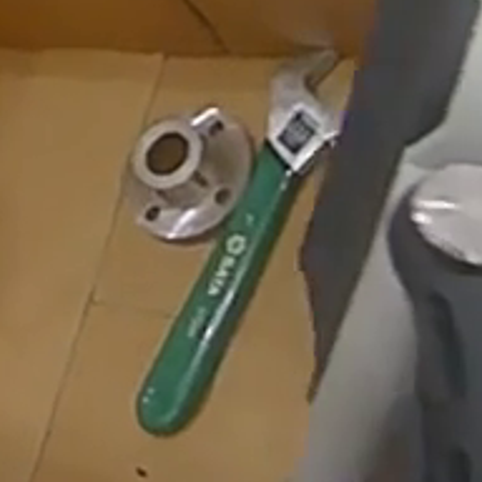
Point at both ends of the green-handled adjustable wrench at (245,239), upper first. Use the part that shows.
(331,53) and (153,433)
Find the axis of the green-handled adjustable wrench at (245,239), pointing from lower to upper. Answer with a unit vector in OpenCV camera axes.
(0.44, -0.89, 0.11)
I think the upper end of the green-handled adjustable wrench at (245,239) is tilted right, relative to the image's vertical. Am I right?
yes
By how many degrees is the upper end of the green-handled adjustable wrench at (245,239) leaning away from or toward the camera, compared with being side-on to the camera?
7 degrees away
